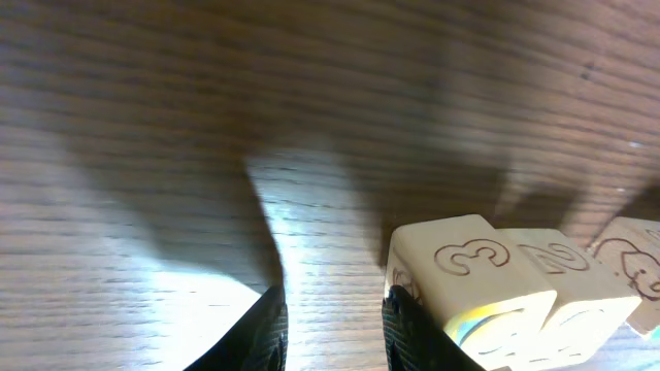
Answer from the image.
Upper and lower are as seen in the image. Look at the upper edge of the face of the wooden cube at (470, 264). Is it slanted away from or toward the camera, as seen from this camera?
Away from the camera
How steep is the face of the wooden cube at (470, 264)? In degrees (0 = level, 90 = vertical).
87°
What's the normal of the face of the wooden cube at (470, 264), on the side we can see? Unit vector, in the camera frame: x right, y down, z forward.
(0.06, -0.83, -0.56)
